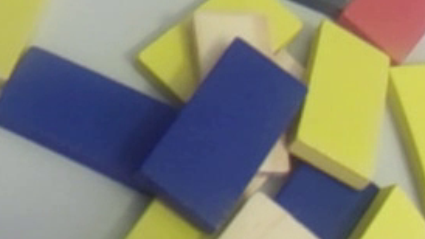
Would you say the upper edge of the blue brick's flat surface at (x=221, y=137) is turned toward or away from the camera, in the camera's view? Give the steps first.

Normal (right, down, forward): (0.24, -0.36, -0.90)
Result: Away from the camera.

